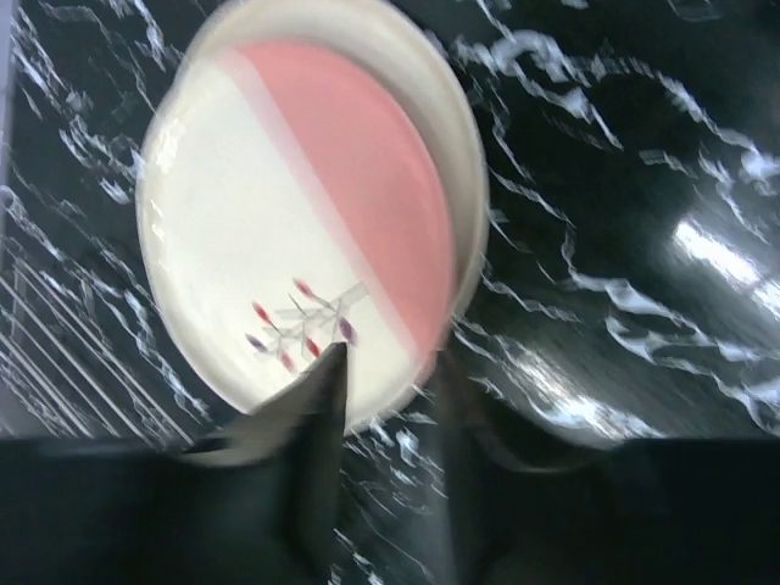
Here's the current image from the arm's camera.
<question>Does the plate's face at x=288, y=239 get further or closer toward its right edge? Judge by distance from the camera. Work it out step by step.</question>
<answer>Normal (right, down, forward): x=-0.46, y=0.24, z=-0.85
Result: closer</answer>
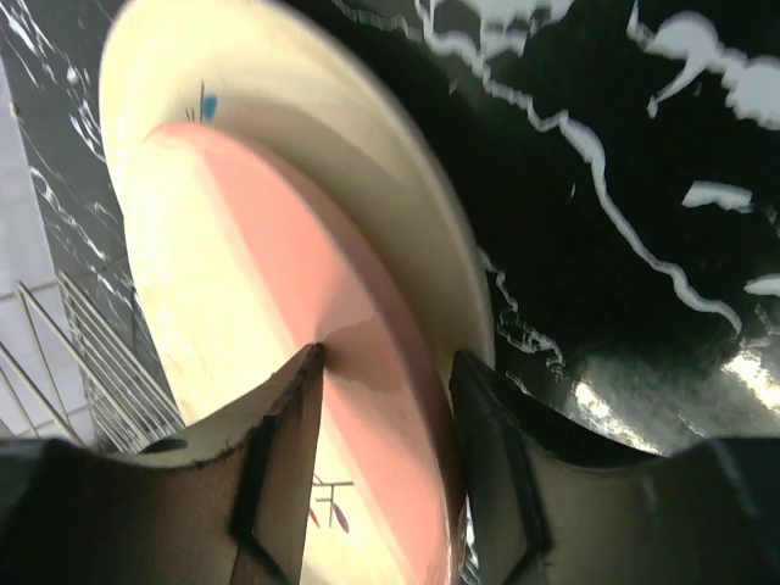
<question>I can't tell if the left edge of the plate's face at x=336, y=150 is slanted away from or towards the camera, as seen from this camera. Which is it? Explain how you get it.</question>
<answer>Normal (right, down, forward): x=-0.59, y=0.45, z=-0.66
Result: away</answer>
